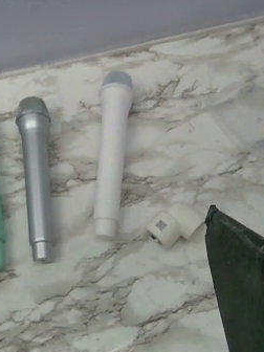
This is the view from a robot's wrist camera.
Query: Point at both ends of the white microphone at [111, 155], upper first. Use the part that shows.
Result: [118, 71] and [105, 238]
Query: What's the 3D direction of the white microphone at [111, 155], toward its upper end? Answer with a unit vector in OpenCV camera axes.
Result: [0.05, -0.93, 0.35]
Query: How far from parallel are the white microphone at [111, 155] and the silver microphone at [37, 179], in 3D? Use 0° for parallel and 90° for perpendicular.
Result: 13°.
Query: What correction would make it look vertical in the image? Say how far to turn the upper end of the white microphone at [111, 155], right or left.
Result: Turn it 4° left.
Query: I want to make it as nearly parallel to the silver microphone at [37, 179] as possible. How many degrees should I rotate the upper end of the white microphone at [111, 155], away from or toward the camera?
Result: Turn it 4° away from the camera.
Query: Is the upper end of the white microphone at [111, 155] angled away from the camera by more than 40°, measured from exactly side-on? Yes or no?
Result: No.
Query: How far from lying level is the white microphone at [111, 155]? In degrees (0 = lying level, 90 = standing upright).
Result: 5°.
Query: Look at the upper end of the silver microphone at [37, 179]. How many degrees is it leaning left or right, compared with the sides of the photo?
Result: 4° left.
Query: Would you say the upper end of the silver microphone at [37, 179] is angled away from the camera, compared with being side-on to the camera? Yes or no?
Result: Yes.
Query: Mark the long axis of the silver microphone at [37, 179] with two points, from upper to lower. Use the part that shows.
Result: [31, 96] and [43, 262]
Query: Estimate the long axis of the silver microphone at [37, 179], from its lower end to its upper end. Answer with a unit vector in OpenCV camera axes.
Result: [-0.16, -0.90, 0.40]
